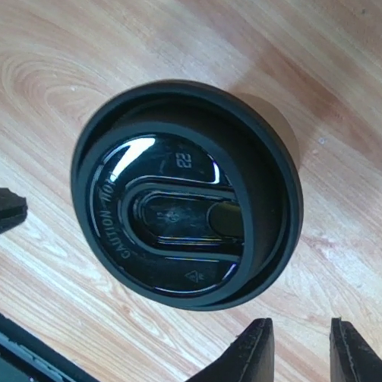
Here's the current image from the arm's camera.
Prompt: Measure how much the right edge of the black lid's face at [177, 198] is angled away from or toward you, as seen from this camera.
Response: Toward by 22 degrees

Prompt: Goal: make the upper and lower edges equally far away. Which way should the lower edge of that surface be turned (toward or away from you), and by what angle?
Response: Turn it toward me by 24 degrees

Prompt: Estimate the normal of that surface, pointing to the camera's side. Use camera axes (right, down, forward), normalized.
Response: (-0.32, 0.37, -0.87)

